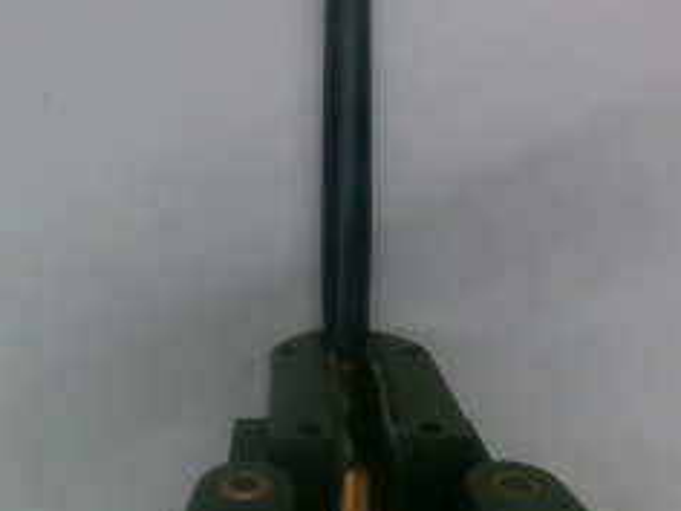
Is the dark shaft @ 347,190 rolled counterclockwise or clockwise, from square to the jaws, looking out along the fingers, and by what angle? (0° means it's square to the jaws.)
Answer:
0 degrees
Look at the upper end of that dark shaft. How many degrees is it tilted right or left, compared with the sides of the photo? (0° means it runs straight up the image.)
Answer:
1 degree right
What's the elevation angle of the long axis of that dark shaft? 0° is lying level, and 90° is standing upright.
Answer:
1 degree
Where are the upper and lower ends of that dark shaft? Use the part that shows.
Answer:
350,0 and 344,359
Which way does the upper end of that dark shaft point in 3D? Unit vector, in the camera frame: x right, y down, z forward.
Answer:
x=0.01, y=-1.00, z=-0.03
